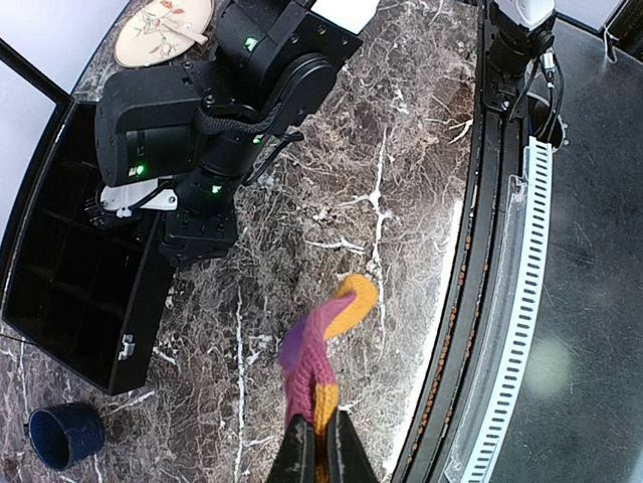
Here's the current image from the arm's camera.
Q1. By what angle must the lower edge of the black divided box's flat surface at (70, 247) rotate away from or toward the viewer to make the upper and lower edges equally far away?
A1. Turn it away from the viewer by 13°

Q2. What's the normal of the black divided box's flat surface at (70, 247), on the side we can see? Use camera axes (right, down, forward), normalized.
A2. (0.06, -0.19, -0.98)

